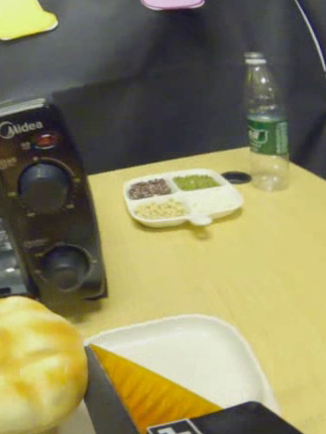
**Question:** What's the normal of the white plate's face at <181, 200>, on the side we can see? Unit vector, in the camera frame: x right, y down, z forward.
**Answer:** [-0.07, -0.85, -0.52]

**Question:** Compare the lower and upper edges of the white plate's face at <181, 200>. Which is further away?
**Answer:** Upper

